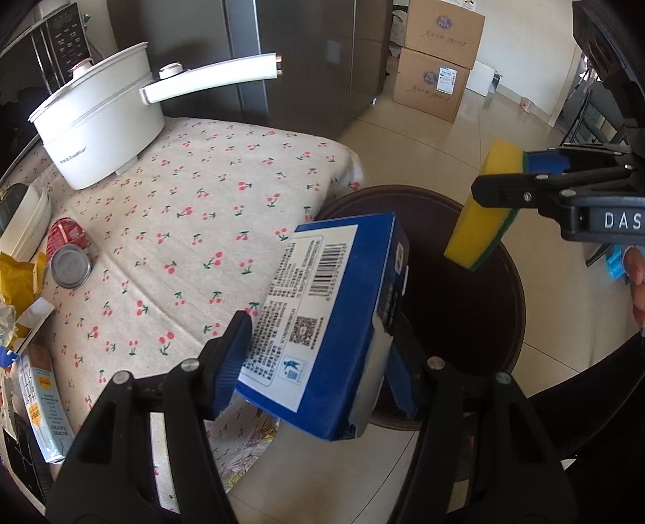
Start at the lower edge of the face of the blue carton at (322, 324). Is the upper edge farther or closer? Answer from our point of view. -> Farther
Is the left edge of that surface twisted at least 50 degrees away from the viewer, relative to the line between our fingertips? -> No
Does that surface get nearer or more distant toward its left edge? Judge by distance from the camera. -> More distant
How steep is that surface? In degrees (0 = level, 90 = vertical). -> 29 degrees
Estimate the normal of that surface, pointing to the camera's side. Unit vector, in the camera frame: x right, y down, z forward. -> (-0.49, -0.49, -0.72)
